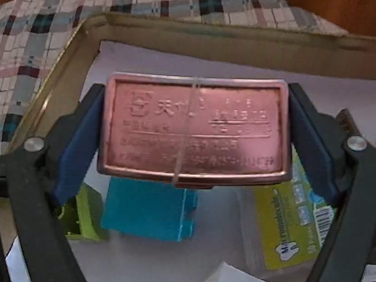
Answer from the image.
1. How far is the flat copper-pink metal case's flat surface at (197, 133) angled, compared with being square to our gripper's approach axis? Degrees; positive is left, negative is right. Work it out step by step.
Normal (right, down, forward): (0.00, -0.08, -1.00)
Fingers: (0.01, -0.66, 0.75)
Result: 0
